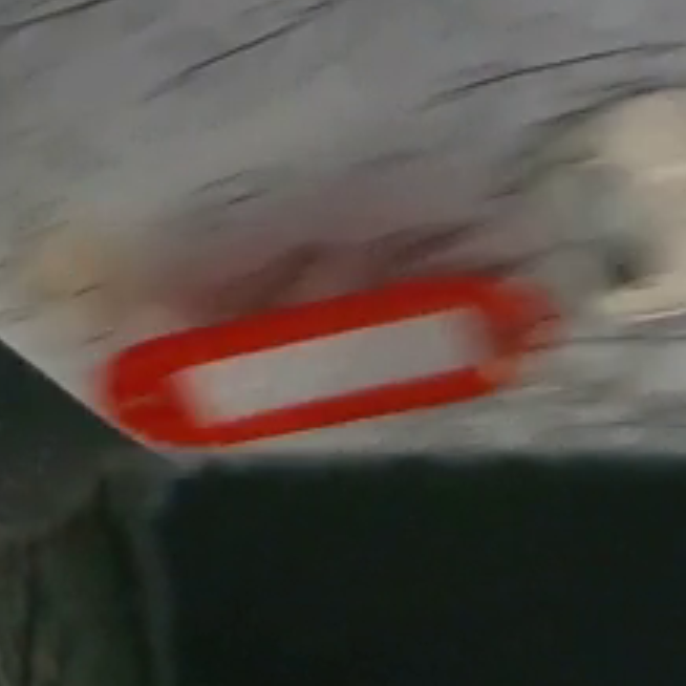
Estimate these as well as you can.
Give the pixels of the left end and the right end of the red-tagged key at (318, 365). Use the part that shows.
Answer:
(104, 406) and (555, 319)
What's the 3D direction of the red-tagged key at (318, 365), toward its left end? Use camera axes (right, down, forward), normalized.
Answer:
(-0.97, 0.23, -0.04)
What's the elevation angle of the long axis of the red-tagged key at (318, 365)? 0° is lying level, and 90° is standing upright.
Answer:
3 deg
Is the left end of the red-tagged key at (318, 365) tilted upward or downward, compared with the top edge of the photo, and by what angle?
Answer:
11 deg down
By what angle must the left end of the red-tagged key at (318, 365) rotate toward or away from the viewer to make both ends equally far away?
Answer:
turn it 1 deg away from the viewer
